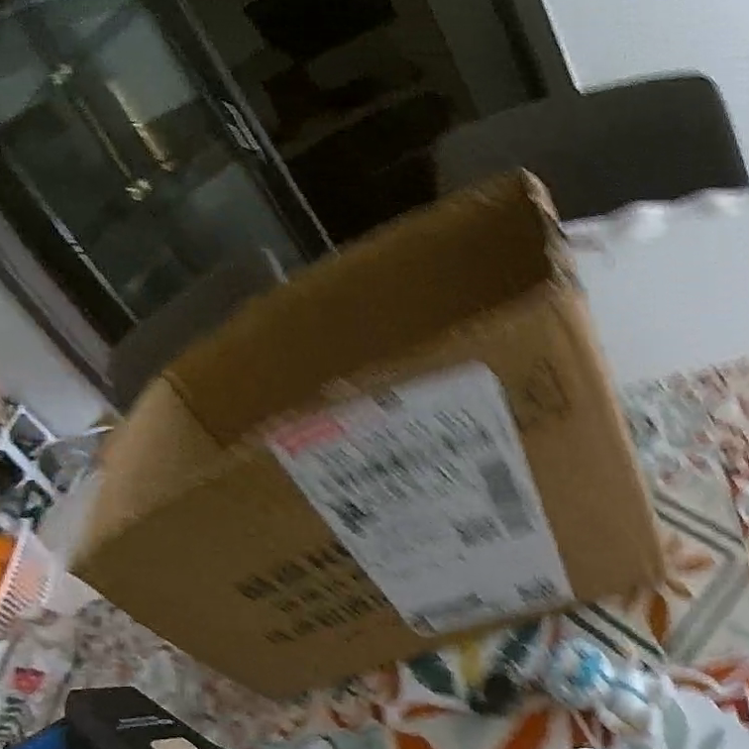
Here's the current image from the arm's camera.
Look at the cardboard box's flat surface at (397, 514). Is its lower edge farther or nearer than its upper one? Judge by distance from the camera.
Farther.
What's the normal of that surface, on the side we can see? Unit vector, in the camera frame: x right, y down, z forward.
[-0.08, 0.56, -0.82]
